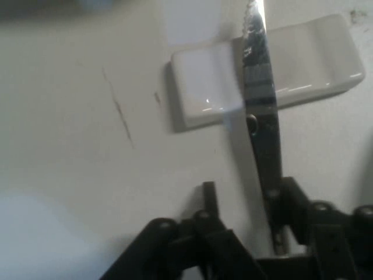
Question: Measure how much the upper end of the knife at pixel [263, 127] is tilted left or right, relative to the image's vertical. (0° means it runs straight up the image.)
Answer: 7 degrees left

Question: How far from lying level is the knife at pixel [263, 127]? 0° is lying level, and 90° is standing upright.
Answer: 3 degrees

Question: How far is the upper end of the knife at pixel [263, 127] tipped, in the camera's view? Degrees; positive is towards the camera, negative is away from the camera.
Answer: -6

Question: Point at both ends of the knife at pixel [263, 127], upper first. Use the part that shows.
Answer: [249, 0] and [279, 254]

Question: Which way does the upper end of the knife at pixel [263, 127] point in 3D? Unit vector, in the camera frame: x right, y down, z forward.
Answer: (-0.10, -0.99, 0.08)

